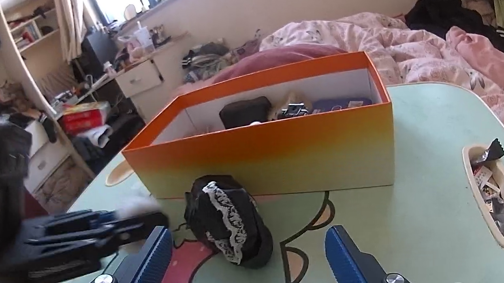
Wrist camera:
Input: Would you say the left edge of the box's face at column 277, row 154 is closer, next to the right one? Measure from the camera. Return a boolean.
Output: False
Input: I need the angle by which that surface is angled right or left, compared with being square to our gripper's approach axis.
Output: Left by 16 deg.
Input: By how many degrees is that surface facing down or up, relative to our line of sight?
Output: Down by 41 deg.
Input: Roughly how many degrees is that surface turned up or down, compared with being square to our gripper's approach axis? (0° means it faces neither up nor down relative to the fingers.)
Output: Down by 29 deg.
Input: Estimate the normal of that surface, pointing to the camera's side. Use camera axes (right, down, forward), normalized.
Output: [-0.24, 0.60, -0.76]
